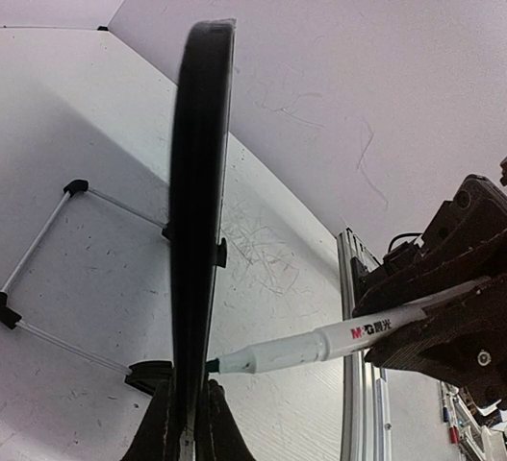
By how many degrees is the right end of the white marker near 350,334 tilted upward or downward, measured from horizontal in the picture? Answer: Up by 19°
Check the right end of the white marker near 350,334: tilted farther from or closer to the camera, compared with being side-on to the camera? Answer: Farther
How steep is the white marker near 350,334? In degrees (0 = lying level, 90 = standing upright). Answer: 38°
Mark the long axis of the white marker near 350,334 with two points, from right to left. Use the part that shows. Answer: 487,277 and 207,372
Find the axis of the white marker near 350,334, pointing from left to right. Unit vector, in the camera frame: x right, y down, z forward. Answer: x=0.95, y=-0.16, z=0.29
